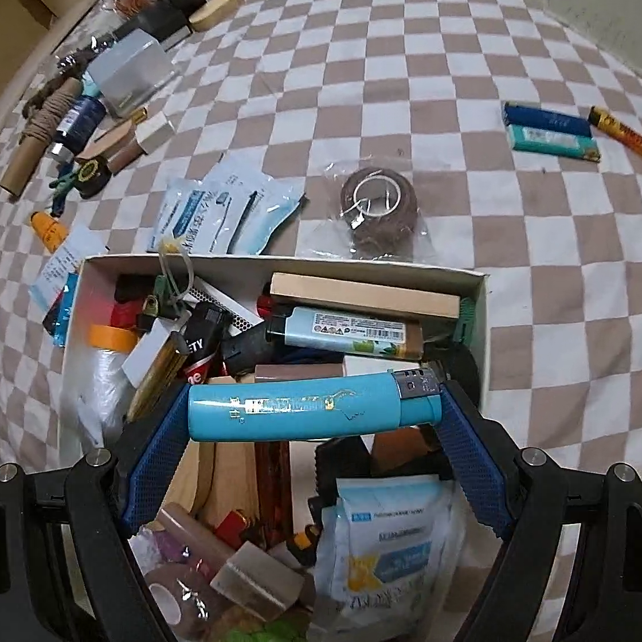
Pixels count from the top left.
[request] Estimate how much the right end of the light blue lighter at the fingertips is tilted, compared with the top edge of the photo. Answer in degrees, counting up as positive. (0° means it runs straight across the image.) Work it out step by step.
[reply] Ends: right (x=441, y=391); left (x=188, y=418)
Result: 6
